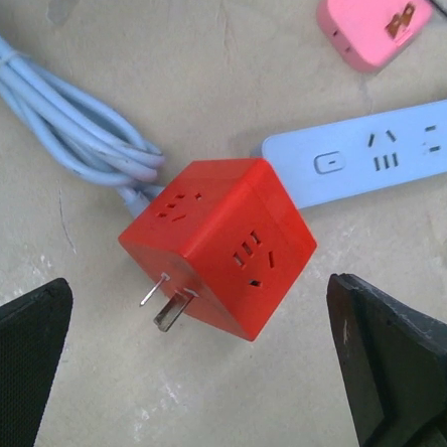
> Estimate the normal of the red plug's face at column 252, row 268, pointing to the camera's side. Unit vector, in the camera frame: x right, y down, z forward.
[0.59, 0.09, -0.80]
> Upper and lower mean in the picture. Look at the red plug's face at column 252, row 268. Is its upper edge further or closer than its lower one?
closer
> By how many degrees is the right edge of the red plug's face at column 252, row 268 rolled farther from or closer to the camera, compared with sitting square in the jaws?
36° farther from the camera
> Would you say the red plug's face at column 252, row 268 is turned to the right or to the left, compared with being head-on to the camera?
to the right
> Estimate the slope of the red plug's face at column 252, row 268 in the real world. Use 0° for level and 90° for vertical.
24°
